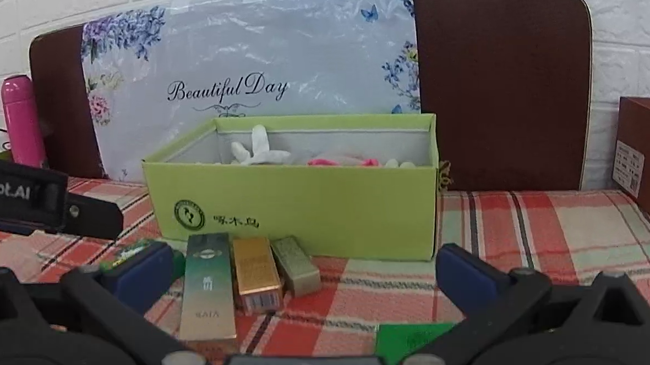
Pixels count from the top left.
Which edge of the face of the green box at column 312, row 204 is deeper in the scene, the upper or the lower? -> the lower edge
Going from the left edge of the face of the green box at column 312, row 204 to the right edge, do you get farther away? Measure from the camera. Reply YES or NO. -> NO
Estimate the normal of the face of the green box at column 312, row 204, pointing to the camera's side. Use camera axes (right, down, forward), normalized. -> (-0.24, 0.44, -0.87)
